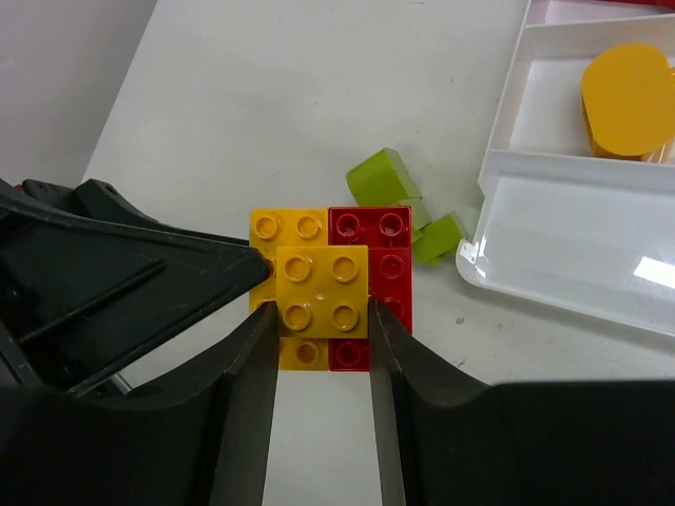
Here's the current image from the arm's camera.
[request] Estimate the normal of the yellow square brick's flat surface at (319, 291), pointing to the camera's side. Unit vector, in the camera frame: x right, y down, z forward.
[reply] (-0.04, -0.03, -1.00)
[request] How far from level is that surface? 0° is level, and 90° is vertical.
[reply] 31 deg.
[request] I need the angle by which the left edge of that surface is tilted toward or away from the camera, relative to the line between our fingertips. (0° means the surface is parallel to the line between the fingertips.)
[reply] Away by 1 deg.
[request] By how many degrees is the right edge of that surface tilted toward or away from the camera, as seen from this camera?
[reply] Toward by 5 deg.
